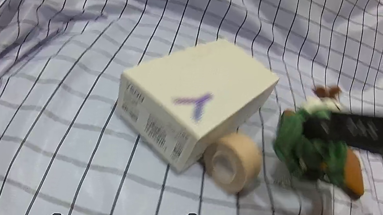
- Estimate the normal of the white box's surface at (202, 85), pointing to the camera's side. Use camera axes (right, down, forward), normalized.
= x=0.31, y=-0.70, z=-0.65
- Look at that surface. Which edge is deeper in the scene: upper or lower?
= Upper
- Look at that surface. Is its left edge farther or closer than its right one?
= Closer
